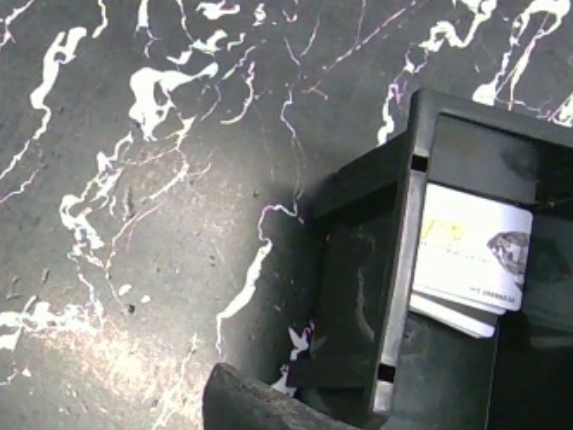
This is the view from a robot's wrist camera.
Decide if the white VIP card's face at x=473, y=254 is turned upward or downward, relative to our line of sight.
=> Up
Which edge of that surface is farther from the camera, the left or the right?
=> Right
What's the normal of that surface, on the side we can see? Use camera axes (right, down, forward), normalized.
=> (0.43, -0.23, -0.88)
